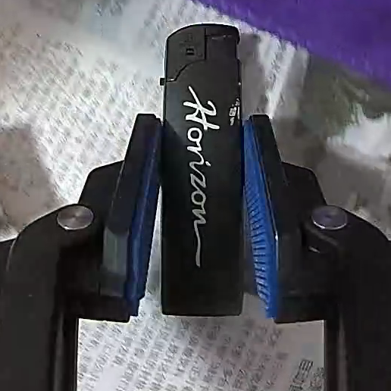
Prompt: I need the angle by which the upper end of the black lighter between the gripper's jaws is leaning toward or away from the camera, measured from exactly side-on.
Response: away from the camera by 8 degrees

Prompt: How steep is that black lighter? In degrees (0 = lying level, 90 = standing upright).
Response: 1 degree

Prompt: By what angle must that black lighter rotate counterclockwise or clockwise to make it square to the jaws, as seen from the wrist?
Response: turn it clockwise by 1 degree

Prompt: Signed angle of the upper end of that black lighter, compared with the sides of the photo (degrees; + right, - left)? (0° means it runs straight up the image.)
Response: -1

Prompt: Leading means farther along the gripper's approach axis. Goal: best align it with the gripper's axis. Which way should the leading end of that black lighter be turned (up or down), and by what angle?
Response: turn it down by 49 degrees

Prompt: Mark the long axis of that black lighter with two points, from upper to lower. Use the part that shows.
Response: (200, 24) and (203, 315)

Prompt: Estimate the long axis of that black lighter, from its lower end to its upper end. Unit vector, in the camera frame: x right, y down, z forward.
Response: [-0.01, -1.00, 0.07]

